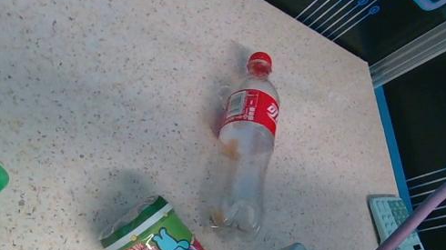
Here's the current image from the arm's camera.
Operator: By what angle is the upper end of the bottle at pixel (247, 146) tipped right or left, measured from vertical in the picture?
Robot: Right by 10°.
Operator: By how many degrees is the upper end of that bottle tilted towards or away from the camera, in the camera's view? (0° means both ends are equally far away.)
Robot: Away by 35°.
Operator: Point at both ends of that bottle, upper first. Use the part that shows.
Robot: (263, 52) and (232, 233)
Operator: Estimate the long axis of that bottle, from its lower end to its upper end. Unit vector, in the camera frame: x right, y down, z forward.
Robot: (0.18, -0.80, 0.57)
